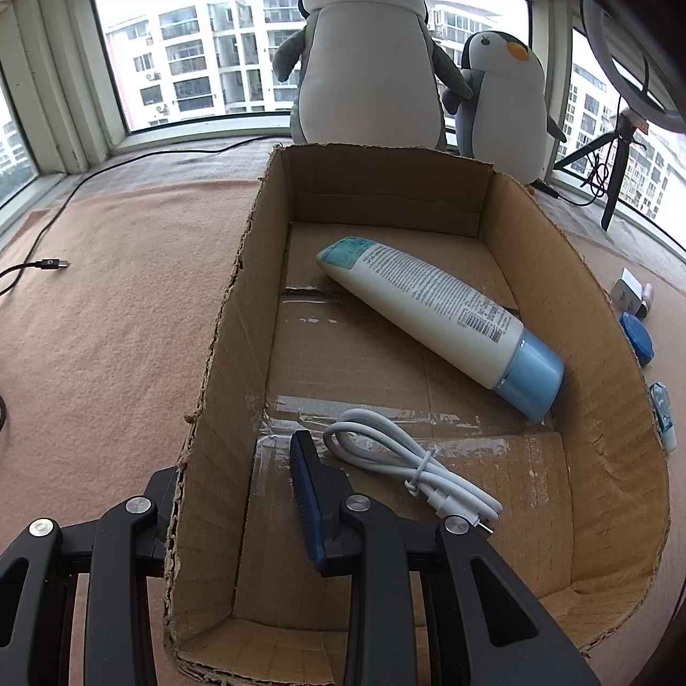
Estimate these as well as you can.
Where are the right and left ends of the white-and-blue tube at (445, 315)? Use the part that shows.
(552, 404) and (324, 239)
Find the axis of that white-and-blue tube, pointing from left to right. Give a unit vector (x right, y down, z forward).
[0.74, 0.57, -0.35]
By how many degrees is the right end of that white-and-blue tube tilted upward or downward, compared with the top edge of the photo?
Downward by 36°
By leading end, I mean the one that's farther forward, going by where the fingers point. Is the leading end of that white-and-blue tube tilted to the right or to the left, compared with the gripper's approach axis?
To the left
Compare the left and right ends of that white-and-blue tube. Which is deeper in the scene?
The left end
